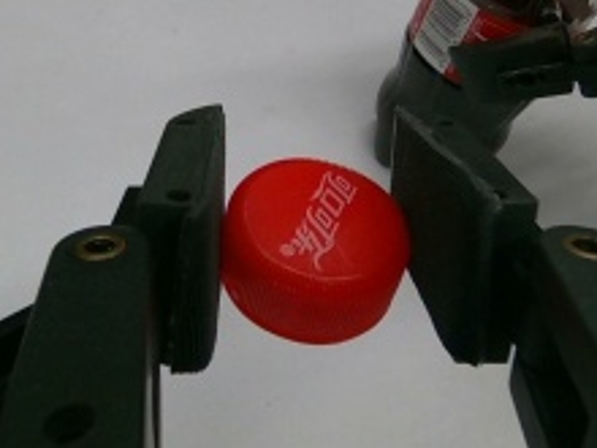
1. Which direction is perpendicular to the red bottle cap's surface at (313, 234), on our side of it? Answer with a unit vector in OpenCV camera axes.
(0.18, -0.63, -0.76)
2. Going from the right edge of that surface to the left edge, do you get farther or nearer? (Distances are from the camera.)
nearer
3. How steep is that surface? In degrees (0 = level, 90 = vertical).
7 deg
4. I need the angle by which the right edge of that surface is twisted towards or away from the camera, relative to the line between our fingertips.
away from the camera by 8 deg
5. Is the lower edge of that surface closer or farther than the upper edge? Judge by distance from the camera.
closer
